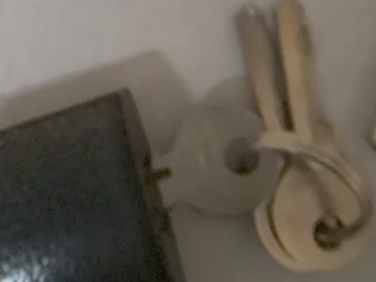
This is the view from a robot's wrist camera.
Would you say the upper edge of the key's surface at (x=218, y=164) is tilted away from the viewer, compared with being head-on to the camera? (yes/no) no
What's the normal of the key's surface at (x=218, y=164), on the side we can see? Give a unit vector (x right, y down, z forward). x=-0.03, y=0.21, z=-0.98
